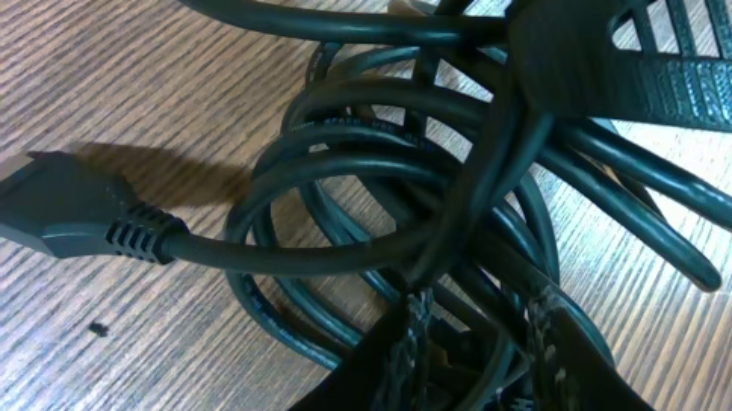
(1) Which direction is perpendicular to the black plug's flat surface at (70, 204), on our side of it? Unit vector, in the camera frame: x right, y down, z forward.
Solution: x=-0.14, y=-0.38, z=-0.91
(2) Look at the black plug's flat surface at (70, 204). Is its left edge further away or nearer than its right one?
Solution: Further away
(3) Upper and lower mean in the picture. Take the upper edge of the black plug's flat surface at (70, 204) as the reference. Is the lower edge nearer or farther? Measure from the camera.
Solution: Nearer
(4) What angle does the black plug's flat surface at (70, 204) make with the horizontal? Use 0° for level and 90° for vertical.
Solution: 32°
